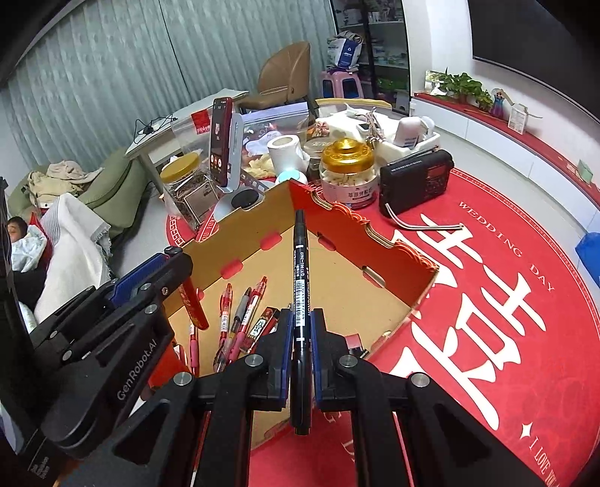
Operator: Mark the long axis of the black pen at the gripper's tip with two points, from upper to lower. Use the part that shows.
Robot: (300, 209) and (302, 434)
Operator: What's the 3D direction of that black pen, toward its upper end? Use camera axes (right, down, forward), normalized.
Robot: (0.00, -0.74, 0.68)
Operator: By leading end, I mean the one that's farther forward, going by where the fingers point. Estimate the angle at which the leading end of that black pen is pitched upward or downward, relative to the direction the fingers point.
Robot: 36° upward.
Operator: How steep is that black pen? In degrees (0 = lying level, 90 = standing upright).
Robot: 0°.
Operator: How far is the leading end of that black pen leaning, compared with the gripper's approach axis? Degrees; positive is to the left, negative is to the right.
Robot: 1
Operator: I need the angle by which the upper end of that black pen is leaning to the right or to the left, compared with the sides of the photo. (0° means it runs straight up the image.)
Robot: 1° to the left.
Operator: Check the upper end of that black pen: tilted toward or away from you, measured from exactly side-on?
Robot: Away from me.
